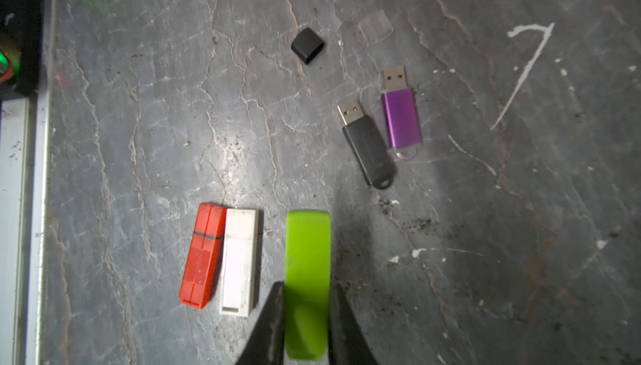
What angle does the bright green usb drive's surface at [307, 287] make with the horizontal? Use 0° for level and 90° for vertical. 5 degrees.
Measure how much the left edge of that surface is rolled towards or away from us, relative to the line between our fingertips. Away by 1 degree.
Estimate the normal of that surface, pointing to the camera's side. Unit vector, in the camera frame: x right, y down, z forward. x=0.04, y=-0.01, z=-1.00
